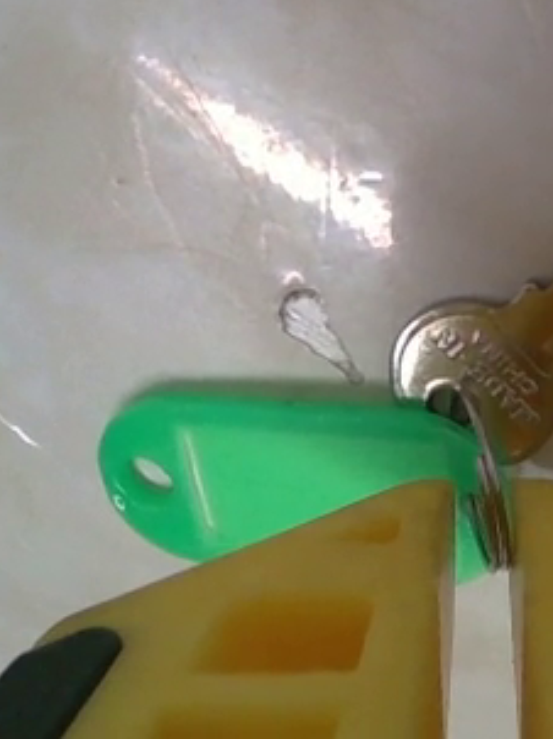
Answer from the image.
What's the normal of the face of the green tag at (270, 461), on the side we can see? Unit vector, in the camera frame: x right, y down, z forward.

x=-0.37, y=0.55, z=-0.74

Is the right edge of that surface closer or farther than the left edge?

Closer.

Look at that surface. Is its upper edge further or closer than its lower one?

Closer.

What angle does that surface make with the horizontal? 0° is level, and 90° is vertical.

4°.

